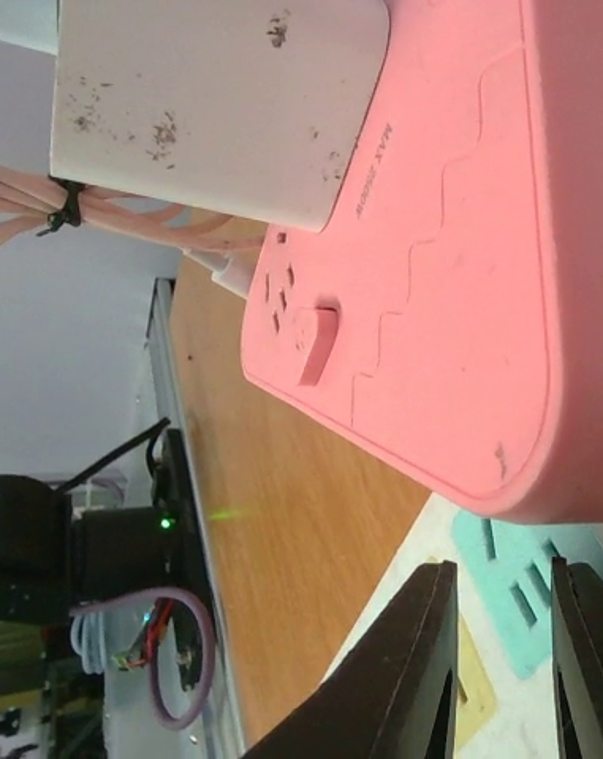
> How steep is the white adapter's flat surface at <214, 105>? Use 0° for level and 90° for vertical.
85 deg
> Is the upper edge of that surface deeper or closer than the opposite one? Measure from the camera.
Closer
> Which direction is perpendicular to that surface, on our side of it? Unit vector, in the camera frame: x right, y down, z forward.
(0.15, 0.65, -0.75)
